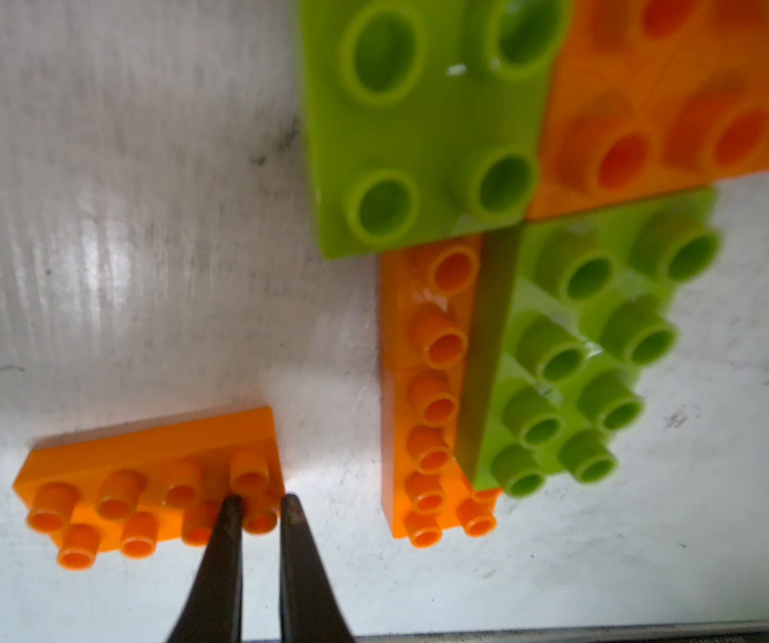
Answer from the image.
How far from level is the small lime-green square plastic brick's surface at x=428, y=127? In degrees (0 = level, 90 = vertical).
1 degree

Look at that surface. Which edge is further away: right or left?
the right edge

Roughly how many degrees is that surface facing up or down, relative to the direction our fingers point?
down by 2 degrees

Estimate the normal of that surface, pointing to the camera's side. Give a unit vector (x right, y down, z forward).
x=0.39, y=0.48, z=-0.78

